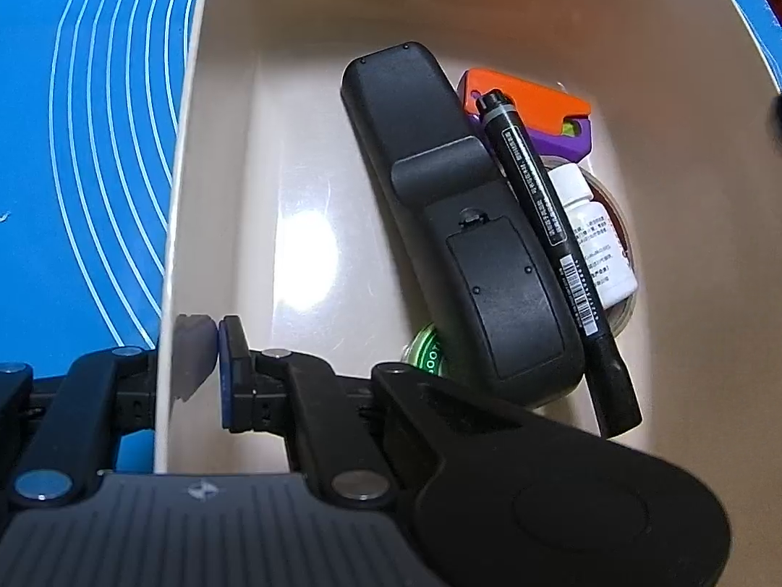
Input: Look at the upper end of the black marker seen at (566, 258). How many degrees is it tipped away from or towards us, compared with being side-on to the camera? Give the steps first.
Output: Ends: upper (484, 94); lower (624, 431)
Axis, lower to upper (right, down, forward): [-0.34, -0.92, 0.19]
Result: Away from us by 8°.
